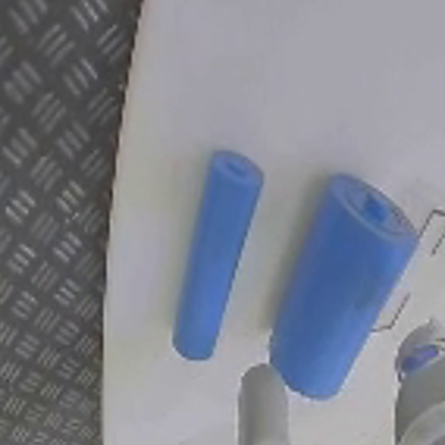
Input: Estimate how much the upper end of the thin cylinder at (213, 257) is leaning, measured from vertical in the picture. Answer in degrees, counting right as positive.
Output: 15
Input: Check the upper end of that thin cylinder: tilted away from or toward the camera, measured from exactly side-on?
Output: Toward the camera.
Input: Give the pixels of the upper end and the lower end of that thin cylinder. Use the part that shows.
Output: (243, 155) and (187, 359)
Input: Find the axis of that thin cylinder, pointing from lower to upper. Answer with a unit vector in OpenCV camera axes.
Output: (0.29, -0.85, -0.43)
